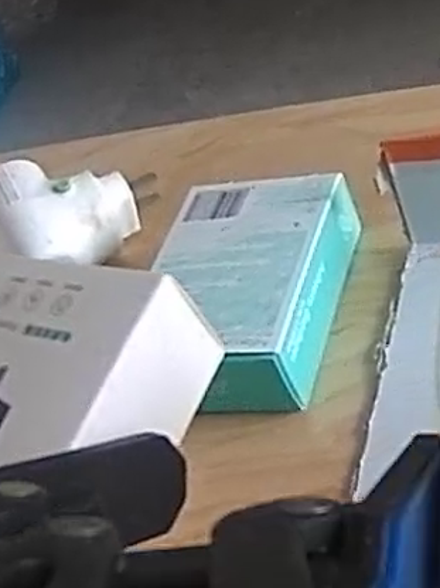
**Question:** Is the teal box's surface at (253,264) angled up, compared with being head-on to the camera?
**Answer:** Yes.

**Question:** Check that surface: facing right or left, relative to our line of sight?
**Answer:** Left.

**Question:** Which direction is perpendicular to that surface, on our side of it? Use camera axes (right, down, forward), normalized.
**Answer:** (-0.36, -0.72, -0.60)

